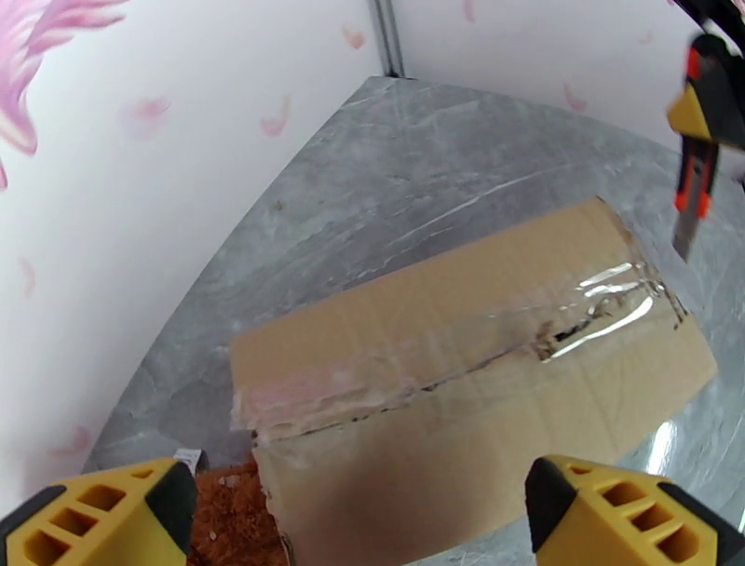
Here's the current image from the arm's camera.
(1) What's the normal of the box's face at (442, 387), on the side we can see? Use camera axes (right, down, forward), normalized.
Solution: [-0.15, -0.53, -0.83]
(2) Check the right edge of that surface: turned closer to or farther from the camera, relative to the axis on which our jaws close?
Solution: Closer
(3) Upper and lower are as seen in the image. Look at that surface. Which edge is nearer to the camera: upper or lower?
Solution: Lower
